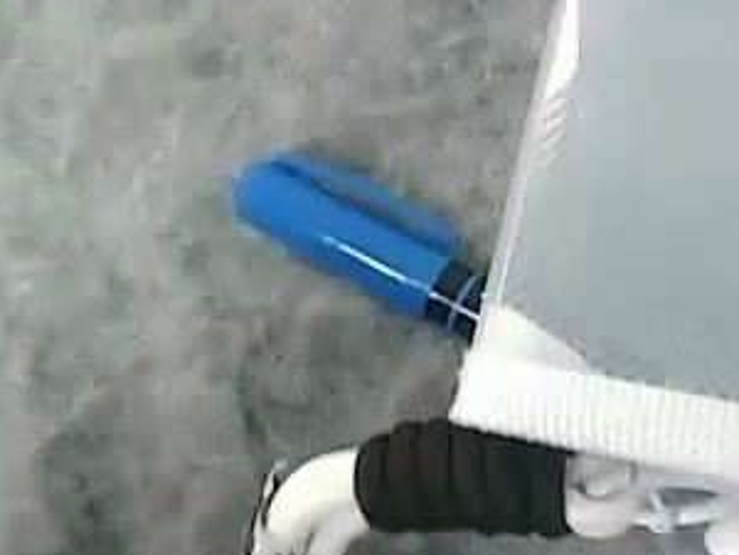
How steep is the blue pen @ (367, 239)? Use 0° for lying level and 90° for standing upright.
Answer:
1°
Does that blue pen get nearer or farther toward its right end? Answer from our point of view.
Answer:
Nearer
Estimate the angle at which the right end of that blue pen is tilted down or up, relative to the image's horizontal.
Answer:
30° down
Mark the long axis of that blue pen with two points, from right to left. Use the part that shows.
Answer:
(487, 308) and (244, 168)
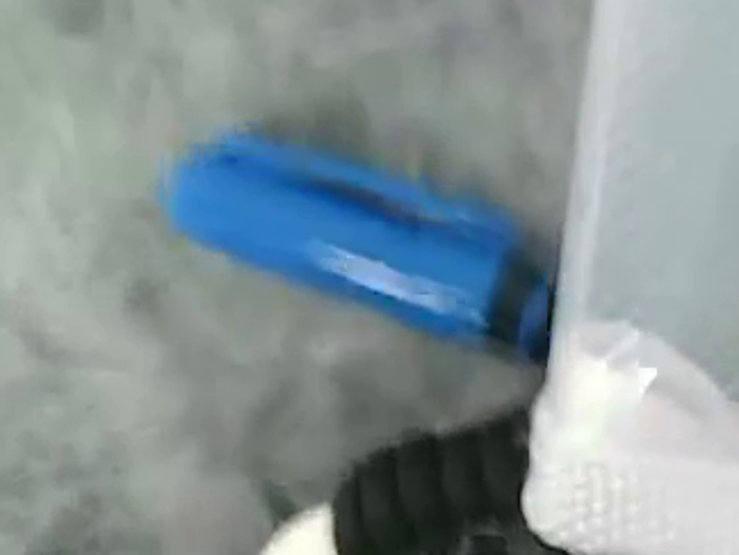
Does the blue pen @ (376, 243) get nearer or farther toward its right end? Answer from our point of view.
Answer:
Nearer
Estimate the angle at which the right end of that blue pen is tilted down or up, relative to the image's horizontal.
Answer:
21° down
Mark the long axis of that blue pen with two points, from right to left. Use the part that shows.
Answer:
(559, 311) and (173, 167)
